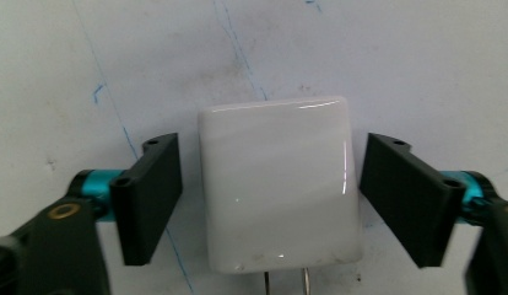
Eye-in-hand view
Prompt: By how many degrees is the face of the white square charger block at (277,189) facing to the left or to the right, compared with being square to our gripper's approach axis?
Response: 0 deg

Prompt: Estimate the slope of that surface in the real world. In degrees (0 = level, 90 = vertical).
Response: 1 deg

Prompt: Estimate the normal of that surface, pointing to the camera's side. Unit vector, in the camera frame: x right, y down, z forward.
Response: x=0.03, y=-0.08, z=-1.00

